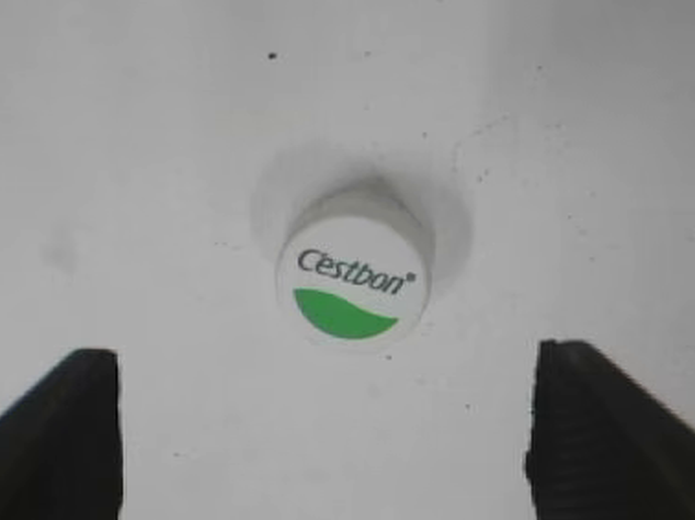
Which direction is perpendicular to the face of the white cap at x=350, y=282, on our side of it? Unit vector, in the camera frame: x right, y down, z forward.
(-0.11, 0.34, -0.93)
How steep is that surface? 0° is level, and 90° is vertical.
1°.
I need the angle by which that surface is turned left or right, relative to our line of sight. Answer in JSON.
{"direction": "left", "degrees": 6}
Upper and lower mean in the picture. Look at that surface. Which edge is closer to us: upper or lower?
Upper.
